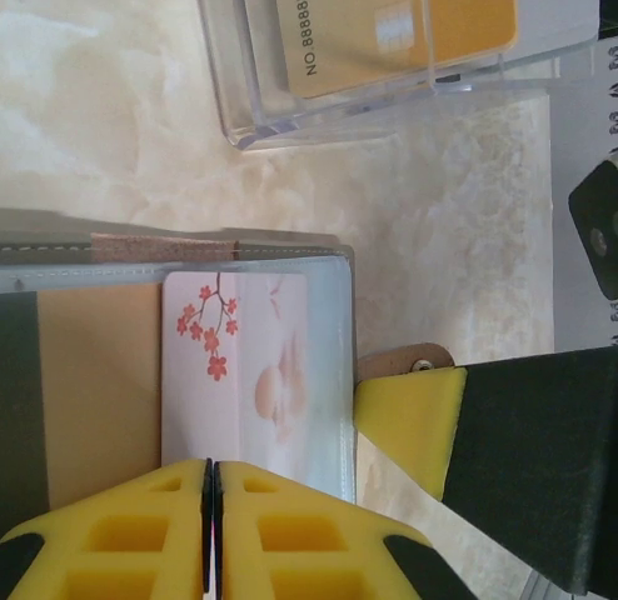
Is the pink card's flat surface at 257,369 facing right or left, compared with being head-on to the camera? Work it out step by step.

Normal (right, down, forward): (0.87, 0.02, -0.49)
Result: Right

